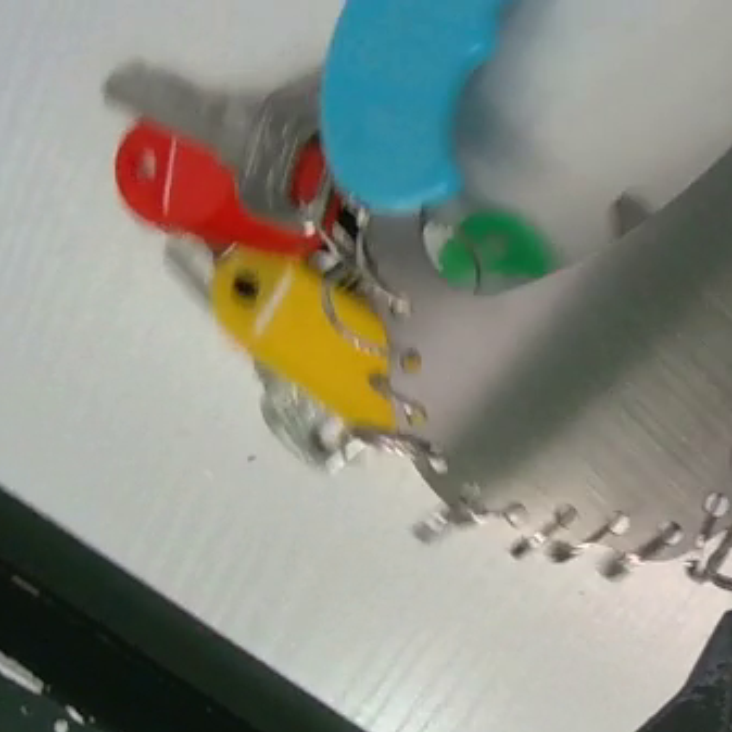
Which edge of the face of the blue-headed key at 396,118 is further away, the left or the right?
Left.
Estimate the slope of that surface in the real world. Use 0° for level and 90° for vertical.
11 degrees.
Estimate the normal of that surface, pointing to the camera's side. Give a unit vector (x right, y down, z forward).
(-0.30, 0.13, -0.95)
